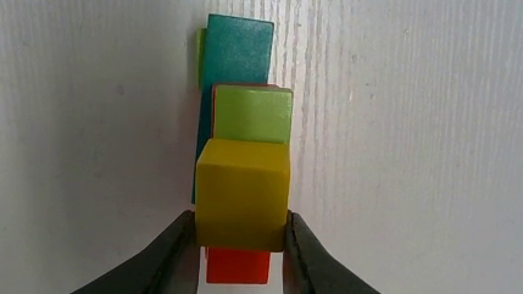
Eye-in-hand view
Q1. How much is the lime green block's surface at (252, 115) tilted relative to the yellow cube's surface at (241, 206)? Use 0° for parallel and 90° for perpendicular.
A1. 6 degrees

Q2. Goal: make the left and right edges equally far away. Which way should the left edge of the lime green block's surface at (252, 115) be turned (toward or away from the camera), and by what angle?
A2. turn it 2 degrees away from the camera

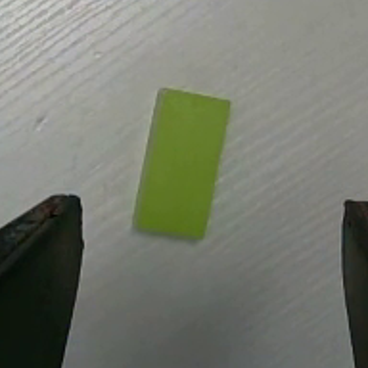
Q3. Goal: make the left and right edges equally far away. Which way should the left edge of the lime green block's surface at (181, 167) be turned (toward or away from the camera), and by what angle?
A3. turn it 7 degrees away from the camera

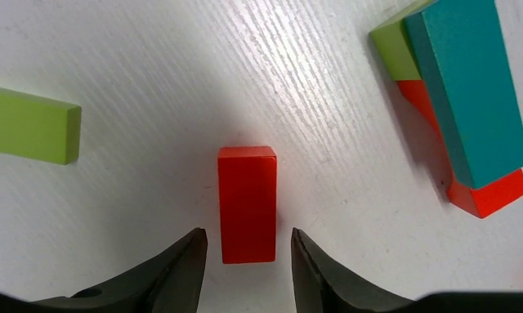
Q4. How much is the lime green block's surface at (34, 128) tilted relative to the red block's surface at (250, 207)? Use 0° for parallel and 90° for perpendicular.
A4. 1 degree

